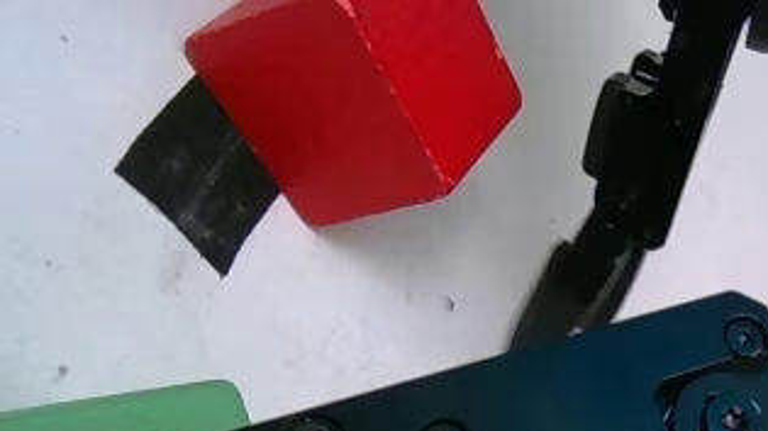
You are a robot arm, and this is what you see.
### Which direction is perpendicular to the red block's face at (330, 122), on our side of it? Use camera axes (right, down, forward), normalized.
x=-0.46, y=0.58, z=-0.67

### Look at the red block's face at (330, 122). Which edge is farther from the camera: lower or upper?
The lower edge.

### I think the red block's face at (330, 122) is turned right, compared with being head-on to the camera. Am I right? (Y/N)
N

